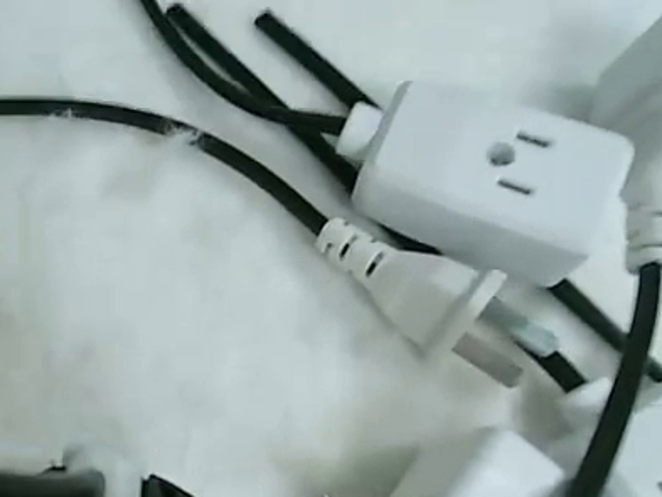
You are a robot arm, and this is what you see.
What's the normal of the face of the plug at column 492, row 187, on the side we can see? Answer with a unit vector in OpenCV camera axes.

[0.10, -0.43, -0.90]

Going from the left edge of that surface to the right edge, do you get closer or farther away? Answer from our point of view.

Farther away.

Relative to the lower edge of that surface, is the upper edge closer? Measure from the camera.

No.

